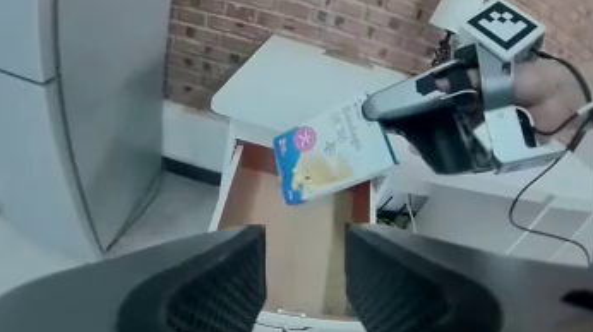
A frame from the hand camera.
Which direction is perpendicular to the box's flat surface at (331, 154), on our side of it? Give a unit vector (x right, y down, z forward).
(-0.52, -0.04, -0.85)
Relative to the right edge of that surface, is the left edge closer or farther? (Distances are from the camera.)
farther
